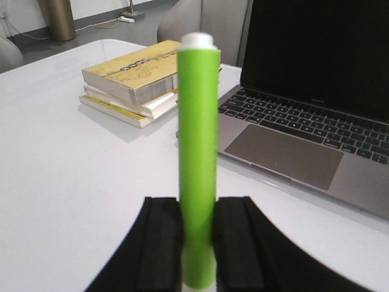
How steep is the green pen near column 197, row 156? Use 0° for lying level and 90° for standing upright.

70 degrees

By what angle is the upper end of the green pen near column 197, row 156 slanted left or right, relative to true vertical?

2 degrees right

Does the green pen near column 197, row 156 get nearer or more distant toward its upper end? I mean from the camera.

Nearer

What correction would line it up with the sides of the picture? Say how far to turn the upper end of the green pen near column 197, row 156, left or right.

0 degrees

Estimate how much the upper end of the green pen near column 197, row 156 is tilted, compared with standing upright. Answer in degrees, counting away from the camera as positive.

20

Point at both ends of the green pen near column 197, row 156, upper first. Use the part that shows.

column 197, row 32 and column 198, row 288

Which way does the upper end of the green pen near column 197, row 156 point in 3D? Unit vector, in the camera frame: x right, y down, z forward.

(-0.01, -0.96, -0.29)

